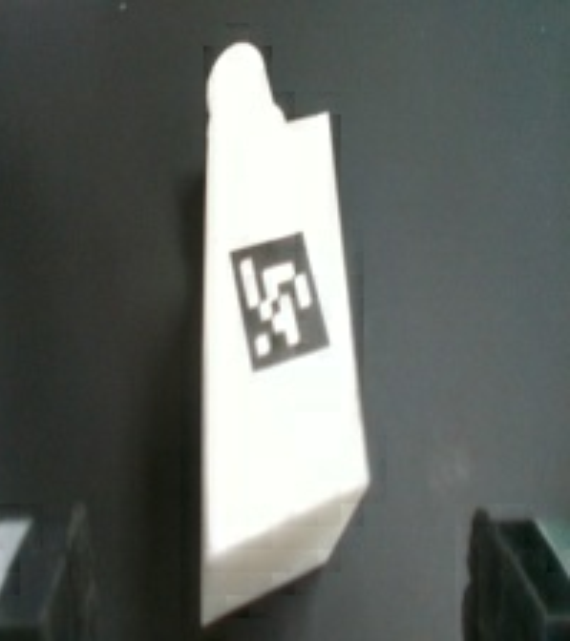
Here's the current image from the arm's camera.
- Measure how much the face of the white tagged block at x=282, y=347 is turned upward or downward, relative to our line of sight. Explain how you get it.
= Normal (right, down, forward): (0.14, -0.53, -0.84)
Result: 30 degrees upward
